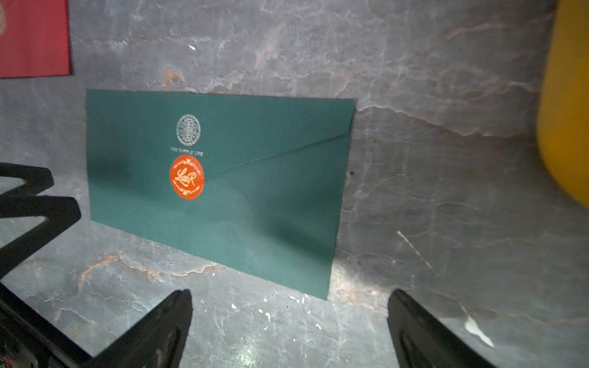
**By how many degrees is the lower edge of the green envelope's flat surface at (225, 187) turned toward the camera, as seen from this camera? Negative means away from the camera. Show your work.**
Normal (right, down, forward): x=-0.29, y=0.11, z=-0.95
Result: -9

